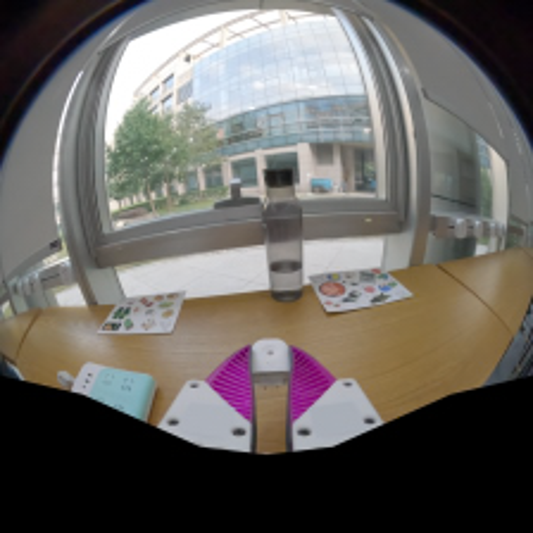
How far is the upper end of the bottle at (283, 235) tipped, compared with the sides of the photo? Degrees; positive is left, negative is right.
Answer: 2
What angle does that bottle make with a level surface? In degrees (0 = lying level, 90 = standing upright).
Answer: 86 degrees.
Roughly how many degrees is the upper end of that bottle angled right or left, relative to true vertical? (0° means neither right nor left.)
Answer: 1 degree right.
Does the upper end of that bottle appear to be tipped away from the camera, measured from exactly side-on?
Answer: No.
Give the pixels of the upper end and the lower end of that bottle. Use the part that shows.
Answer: (280, 169) and (286, 301)
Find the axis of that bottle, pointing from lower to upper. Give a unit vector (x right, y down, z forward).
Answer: (-0.06, -0.93, -0.37)
